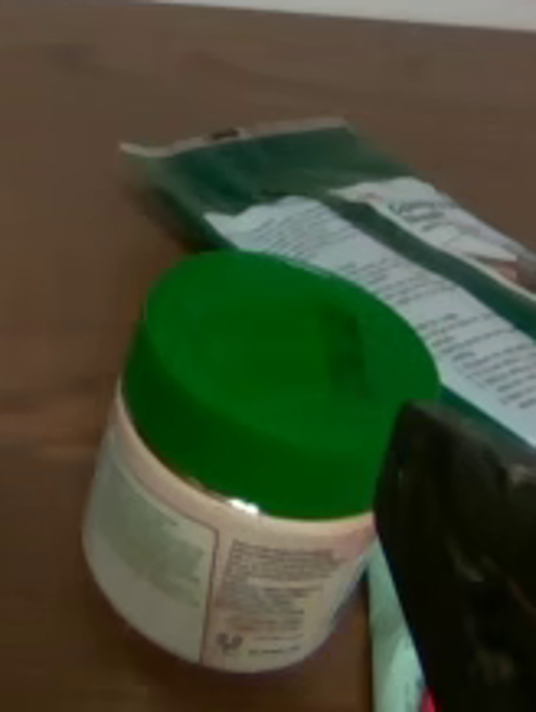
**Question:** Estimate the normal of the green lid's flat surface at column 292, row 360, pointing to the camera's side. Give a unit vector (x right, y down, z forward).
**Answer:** [0.29, -0.73, -0.62]

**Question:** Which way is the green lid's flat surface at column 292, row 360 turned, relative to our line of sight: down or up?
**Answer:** up

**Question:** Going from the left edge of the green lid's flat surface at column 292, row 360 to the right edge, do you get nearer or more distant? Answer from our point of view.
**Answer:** more distant

